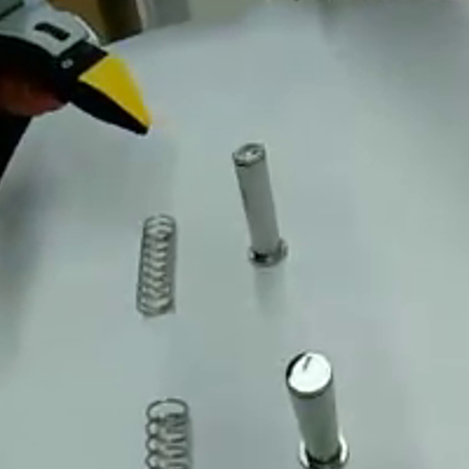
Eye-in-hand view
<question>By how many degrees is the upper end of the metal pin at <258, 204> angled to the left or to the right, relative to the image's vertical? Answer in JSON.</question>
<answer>{"direction": "left", "degrees": 12}</answer>
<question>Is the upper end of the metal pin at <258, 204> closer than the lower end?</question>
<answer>Yep.</answer>
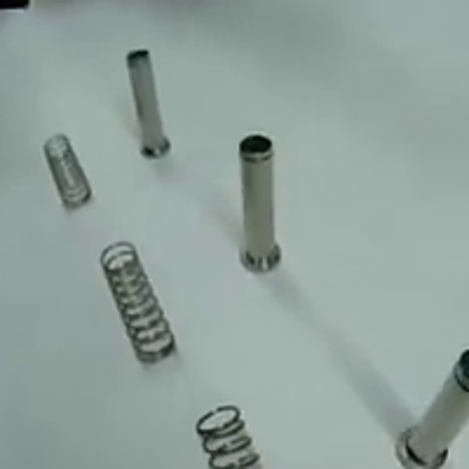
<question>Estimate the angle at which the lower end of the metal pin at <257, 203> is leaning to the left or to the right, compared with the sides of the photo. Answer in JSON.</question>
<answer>{"direction": "right", "degrees": 2}</answer>
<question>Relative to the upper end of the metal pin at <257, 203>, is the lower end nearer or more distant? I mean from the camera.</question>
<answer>More distant.</answer>
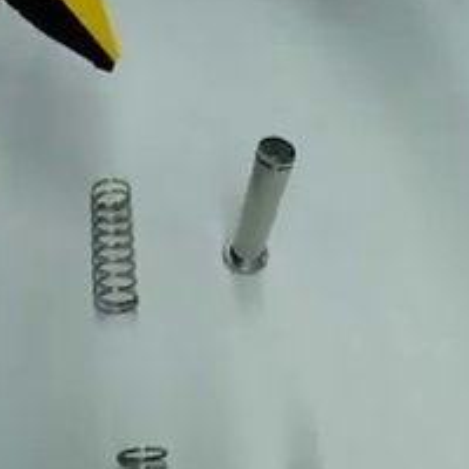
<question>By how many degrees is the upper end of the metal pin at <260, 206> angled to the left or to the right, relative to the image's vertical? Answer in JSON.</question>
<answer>{"direction": "right", "degrees": 15}</answer>
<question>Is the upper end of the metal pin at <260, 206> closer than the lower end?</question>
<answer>Yep.</answer>
